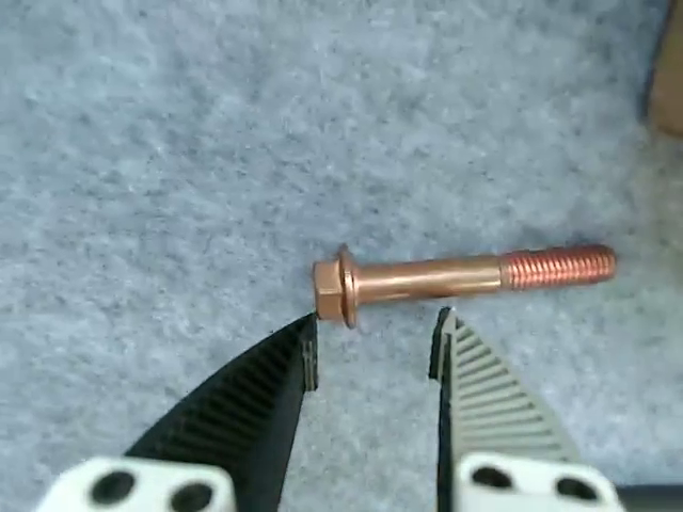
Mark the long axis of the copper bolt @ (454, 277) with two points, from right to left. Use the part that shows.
(616, 260) and (314, 291)
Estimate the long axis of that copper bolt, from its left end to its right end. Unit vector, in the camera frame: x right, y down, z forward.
[0.99, -0.10, 0.01]
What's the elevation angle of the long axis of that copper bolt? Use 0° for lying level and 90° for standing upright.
4 deg
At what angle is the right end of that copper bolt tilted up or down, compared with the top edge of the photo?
Up by 6 deg
